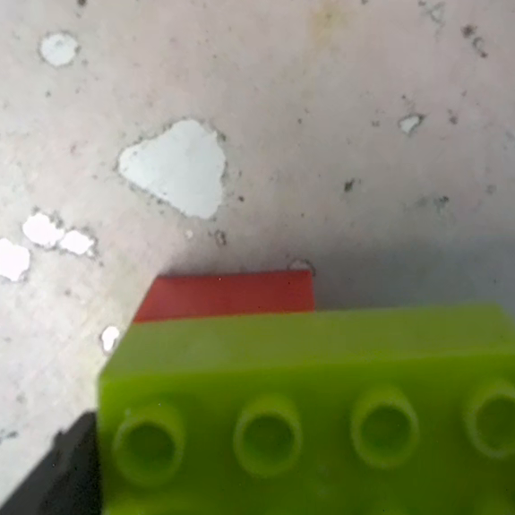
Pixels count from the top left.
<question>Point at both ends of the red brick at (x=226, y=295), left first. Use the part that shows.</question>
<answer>(x=134, y=302) and (x=314, y=289)</answer>
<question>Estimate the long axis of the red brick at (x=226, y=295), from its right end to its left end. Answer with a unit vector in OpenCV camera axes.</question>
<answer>x=-1.00, y=0.05, z=-0.02</answer>
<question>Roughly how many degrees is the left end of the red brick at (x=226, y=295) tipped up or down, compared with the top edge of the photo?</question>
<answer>Down by 4 deg.</answer>
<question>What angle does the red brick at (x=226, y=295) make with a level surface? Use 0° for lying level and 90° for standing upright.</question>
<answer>4 deg.</answer>
